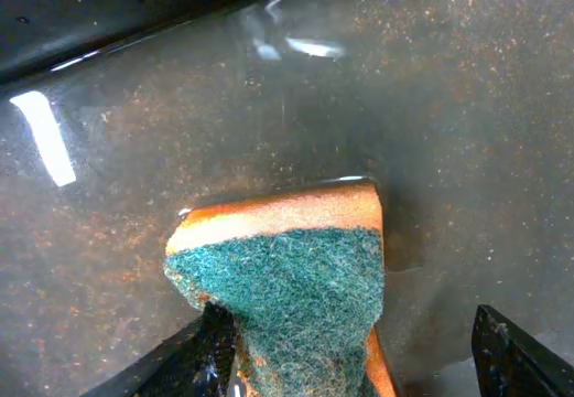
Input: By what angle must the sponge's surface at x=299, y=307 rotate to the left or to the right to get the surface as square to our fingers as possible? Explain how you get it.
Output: Normal (right, down, forward): [-0.11, 0.35, -0.93]
Fingers: [0.17, -0.44, 0.88]
Result: turn it left by 3°
